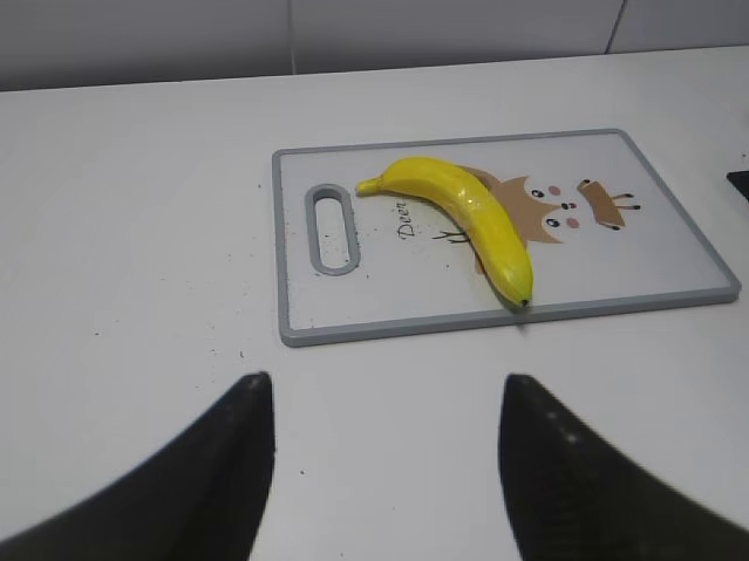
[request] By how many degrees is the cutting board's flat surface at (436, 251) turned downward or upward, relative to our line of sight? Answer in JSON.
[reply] {"direction": "up", "degrees": 44}
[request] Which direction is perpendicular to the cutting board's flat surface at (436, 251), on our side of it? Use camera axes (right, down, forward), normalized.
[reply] [0.04, -0.65, -0.76]
